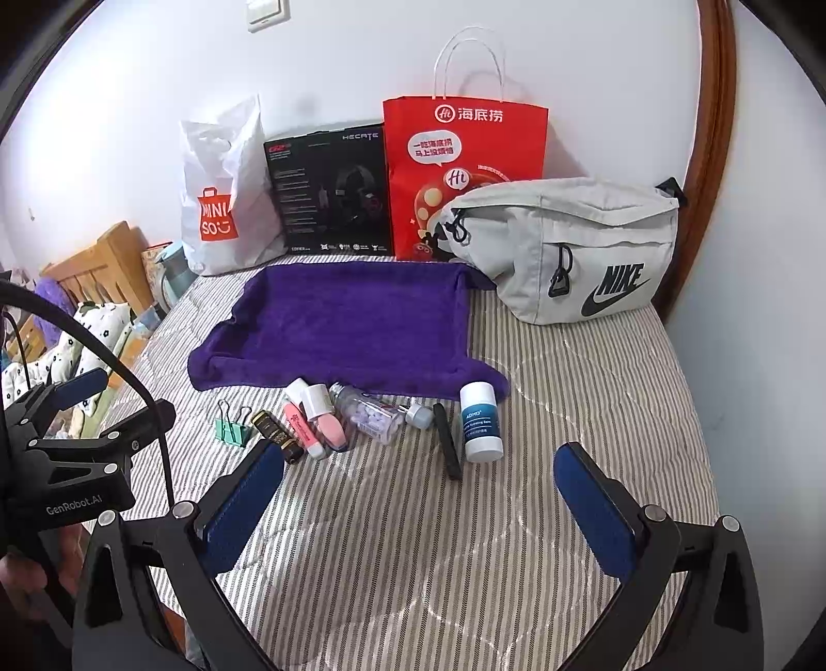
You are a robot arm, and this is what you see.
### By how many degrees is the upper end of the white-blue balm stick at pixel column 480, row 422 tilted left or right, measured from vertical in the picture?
left by 6 degrees

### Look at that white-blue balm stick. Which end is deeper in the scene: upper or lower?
the upper end

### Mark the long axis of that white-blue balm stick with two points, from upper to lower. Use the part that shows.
column 476, row 381 and column 484, row 463

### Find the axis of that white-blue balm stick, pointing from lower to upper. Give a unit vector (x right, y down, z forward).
[0.01, -0.76, 0.65]

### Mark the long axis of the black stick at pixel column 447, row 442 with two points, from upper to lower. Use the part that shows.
column 437, row 402 and column 457, row 482

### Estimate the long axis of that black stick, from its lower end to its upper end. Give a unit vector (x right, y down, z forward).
[-0.18, -0.75, 0.63]

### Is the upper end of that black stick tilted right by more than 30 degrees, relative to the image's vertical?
no

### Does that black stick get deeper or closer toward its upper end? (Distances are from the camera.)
deeper

